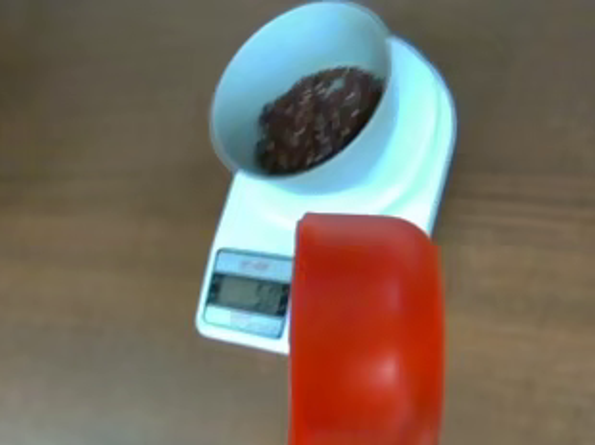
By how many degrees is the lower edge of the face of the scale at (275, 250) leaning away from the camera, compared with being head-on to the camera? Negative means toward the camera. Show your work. Normal (right, down, forward): [-0.48, -0.30, -0.83]
Result: -17
